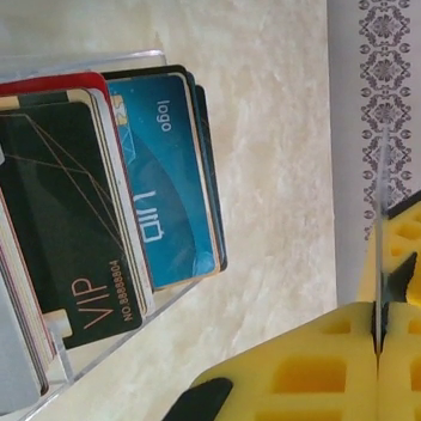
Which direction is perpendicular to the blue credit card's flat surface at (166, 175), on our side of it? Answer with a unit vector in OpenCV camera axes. (0.28, 0.32, -0.91)
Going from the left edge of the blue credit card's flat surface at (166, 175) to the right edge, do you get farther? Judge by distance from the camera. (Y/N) Y
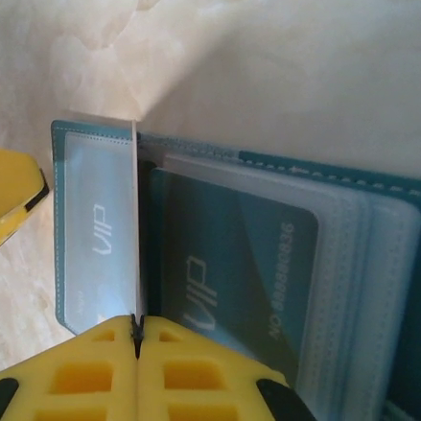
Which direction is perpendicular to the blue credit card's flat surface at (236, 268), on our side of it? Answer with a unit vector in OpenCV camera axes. (-0.68, 0.16, -0.72)
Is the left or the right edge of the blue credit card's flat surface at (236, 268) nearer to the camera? right
